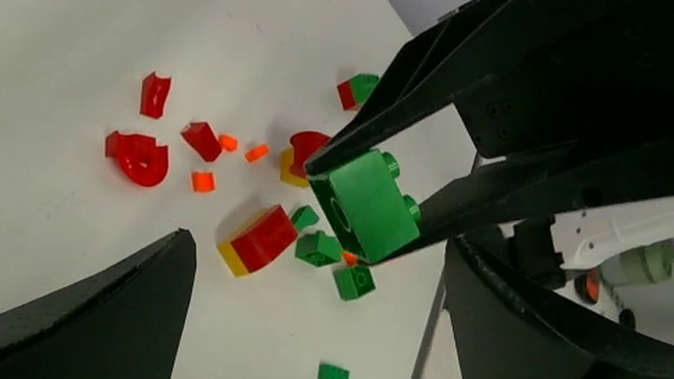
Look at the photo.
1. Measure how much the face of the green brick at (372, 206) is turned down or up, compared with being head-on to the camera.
Down by 3°.
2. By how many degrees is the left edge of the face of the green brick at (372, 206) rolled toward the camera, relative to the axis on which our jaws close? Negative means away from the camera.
15
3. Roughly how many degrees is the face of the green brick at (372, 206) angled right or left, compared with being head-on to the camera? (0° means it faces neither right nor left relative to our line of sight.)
Right by 18°.
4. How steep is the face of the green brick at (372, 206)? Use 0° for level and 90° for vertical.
37°.
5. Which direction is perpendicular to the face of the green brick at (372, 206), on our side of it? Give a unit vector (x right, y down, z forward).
(0.24, 0.02, -0.97)
